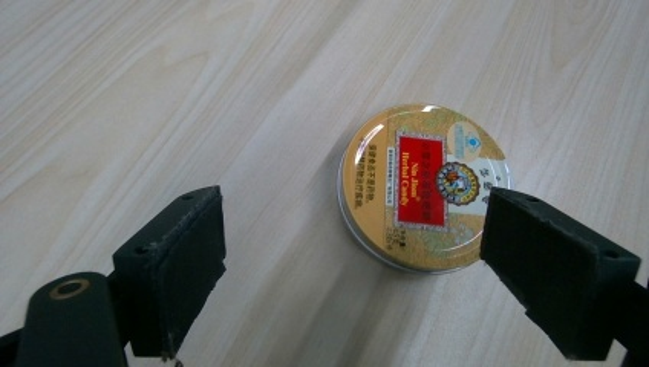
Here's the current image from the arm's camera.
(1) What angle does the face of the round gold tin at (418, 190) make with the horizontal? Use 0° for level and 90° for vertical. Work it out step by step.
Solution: Normal (right, down, forward): x=0.06, y=-0.33, z=-0.94
Up: x=0.06, y=-0.34, z=-0.94
Result: 0°
